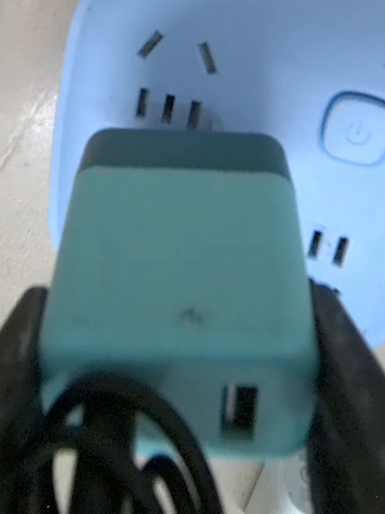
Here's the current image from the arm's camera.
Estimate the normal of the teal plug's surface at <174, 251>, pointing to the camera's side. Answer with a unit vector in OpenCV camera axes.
[0.03, -0.61, -0.79]

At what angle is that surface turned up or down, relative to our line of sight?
Up by 38°

